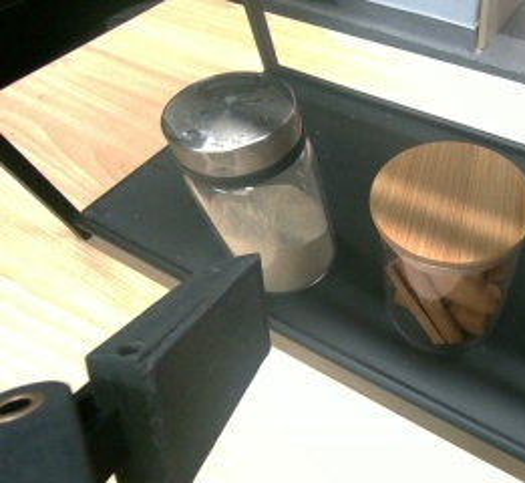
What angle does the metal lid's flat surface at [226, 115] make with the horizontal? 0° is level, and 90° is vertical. 4°.
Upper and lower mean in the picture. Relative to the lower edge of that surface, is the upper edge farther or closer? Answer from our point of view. Farther.
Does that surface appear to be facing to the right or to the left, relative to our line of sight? Left.
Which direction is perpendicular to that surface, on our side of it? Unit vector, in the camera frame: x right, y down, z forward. x=-0.25, y=-0.57, z=-0.78
